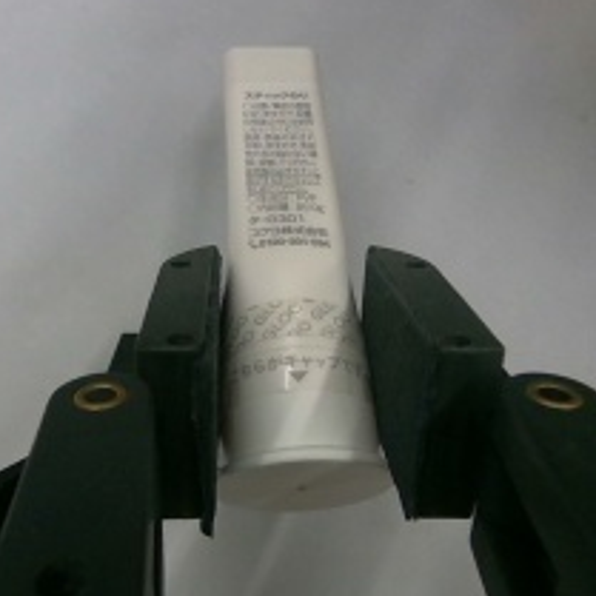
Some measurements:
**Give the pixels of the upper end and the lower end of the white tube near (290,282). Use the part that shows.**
(269,45) and (310,509)

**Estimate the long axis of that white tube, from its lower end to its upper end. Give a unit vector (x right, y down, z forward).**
[-0.08, -0.86, 0.50]

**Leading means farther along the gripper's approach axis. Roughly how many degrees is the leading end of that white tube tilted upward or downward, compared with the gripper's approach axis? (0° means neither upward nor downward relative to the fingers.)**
Upward by 45°

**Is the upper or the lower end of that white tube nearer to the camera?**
The lower end

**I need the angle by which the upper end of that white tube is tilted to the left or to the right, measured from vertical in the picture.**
To the left by 5°

